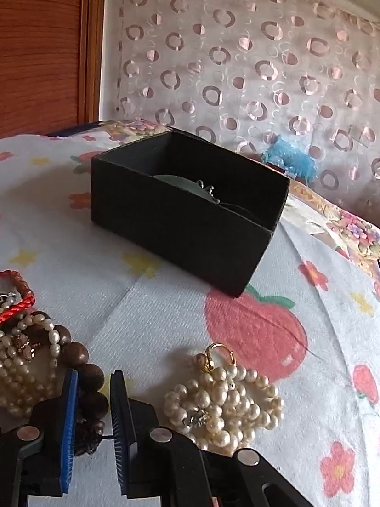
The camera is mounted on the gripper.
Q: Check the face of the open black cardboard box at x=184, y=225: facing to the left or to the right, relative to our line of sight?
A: Left.
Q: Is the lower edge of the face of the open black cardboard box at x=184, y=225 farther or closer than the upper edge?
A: Farther.
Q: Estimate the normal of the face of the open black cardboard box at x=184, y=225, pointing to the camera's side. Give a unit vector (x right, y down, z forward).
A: x=-0.41, y=0.48, z=-0.77
